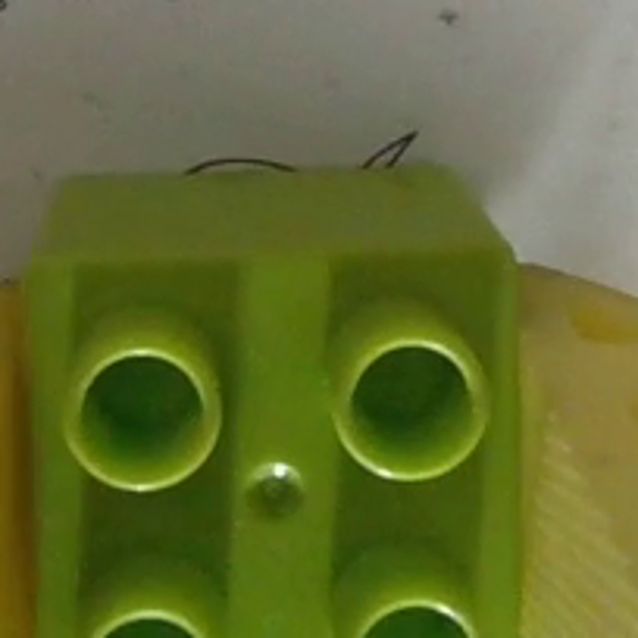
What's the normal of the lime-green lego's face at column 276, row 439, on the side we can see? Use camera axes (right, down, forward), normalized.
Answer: x=0.09, y=0.29, z=-0.95
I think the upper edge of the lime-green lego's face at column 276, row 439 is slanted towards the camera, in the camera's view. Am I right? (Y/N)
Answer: Y
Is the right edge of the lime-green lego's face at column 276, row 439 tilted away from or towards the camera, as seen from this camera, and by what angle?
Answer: 3° away.
